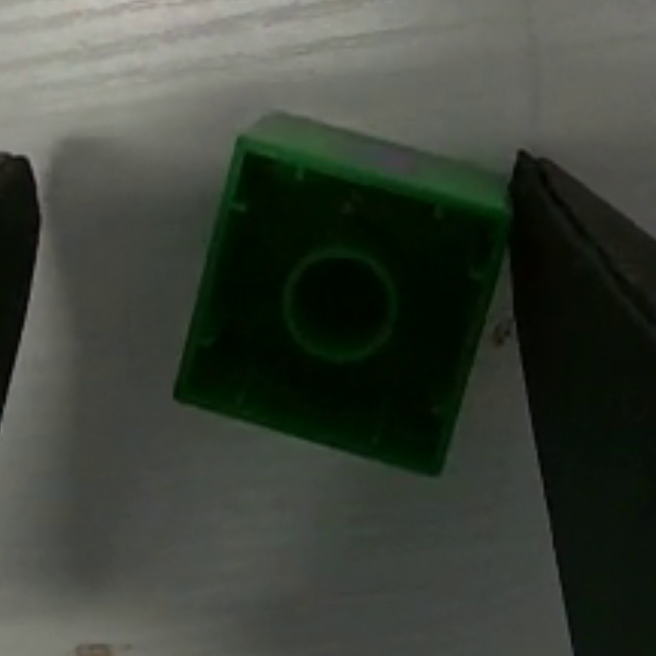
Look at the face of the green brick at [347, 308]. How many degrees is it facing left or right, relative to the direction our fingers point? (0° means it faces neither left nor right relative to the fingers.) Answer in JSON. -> {"direction": "left", "degrees": 9}
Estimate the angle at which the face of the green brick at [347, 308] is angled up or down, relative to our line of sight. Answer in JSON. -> {"direction": "down", "degrees": 20}
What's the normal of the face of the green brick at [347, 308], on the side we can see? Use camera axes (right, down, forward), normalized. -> [-0.11, 0.35, -0.93]
